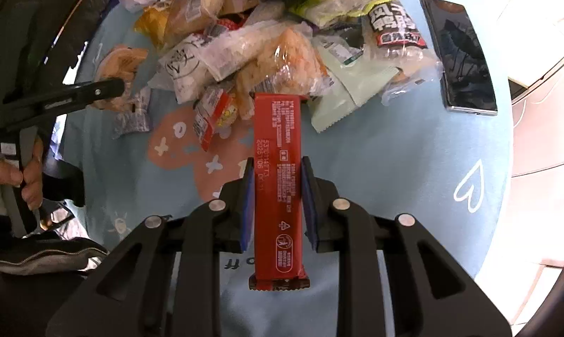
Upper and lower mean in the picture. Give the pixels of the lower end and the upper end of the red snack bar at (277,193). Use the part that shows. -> (277,291) and (277,93)
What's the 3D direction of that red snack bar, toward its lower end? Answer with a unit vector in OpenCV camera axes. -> [0.00, 1.00, -0.02]
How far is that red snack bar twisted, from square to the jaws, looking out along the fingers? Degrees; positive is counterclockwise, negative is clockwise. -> 0
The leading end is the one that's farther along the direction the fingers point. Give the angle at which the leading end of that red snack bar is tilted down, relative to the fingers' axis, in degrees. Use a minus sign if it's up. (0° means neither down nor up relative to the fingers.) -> -58
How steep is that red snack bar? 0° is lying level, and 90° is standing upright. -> 3°
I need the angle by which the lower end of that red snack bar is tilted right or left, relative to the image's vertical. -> 0°
